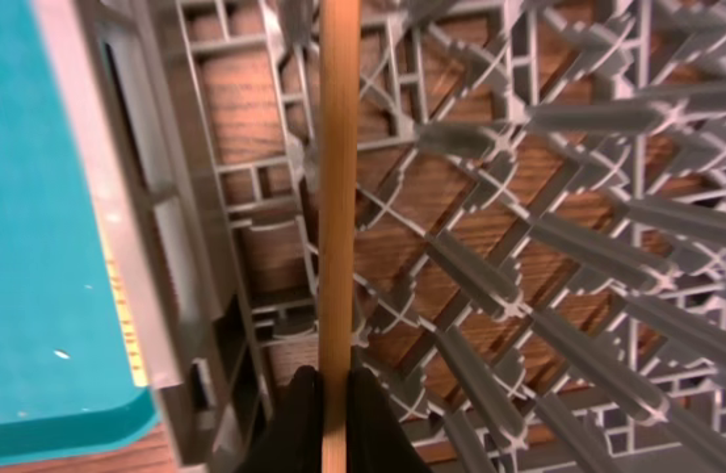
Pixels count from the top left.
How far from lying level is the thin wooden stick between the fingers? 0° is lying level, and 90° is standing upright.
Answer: 1 degree
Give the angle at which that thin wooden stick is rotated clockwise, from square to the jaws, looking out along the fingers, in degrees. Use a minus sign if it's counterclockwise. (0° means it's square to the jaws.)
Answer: 1
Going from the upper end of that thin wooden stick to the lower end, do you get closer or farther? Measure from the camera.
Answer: farther
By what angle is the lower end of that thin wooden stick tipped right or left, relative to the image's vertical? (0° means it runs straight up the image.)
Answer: 1 degree left
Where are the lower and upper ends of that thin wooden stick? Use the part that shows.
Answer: (333, 472) and (341, 0)
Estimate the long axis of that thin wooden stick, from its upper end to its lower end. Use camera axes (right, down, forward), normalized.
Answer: (-0.03, 0.96, 0.27)
